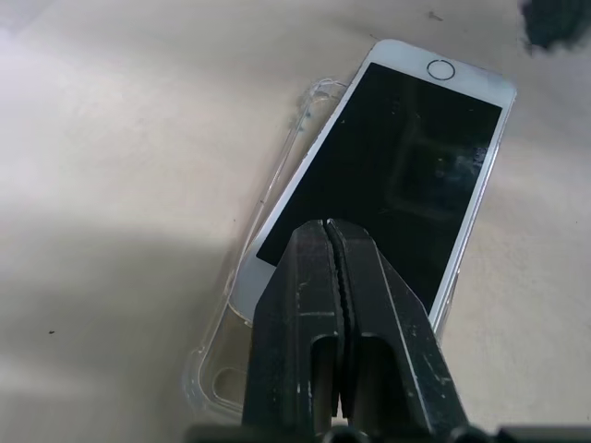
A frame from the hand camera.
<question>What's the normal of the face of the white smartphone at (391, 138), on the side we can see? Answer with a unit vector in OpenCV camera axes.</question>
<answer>x=0.10, y=-0.35, z=-0.93</answer>
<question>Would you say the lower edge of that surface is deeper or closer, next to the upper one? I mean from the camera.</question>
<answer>closer</answer>
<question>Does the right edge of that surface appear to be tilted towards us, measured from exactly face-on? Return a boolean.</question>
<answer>false</answer>
